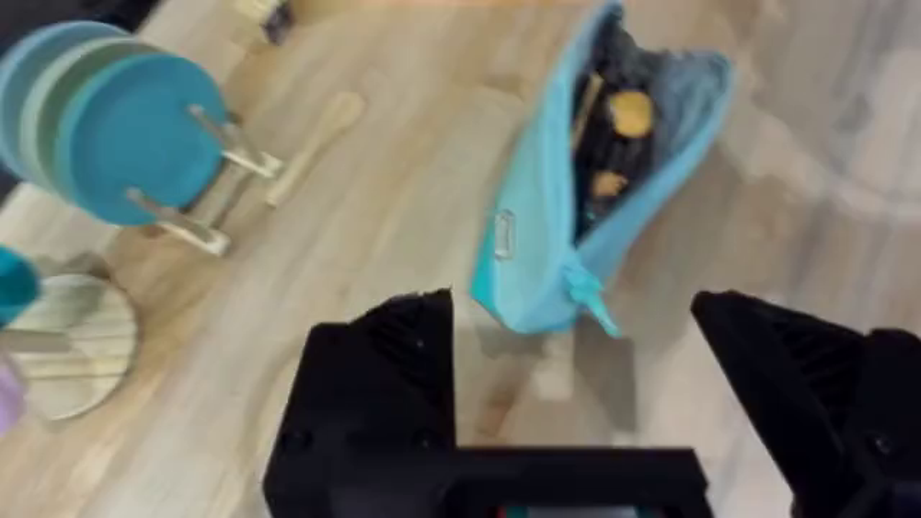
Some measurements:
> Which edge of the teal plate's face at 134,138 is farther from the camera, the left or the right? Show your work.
Normal (right, down, forward): [0.86, 0.46, -0.23]
Result: The right edge.
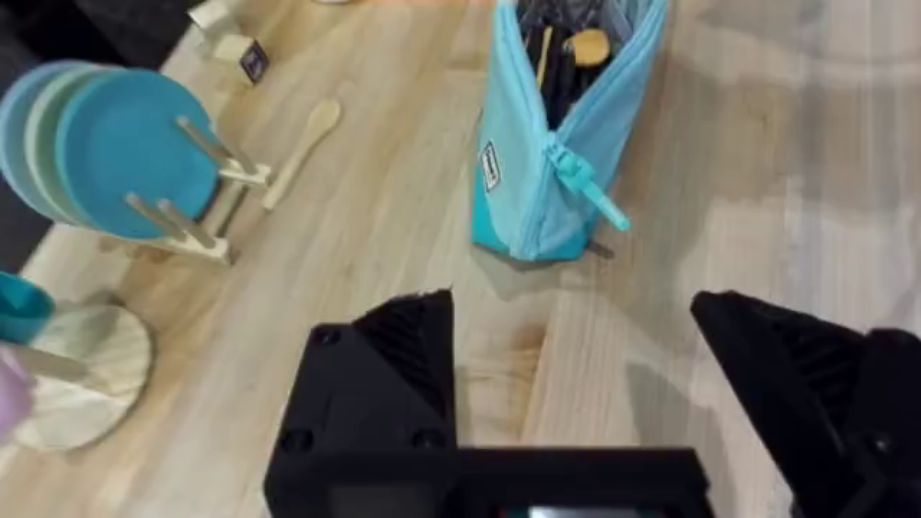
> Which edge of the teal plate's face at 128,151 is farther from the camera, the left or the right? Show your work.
Normal (right, down, forward): [0.91, 0.18, -0.37]
Result: The right edge.
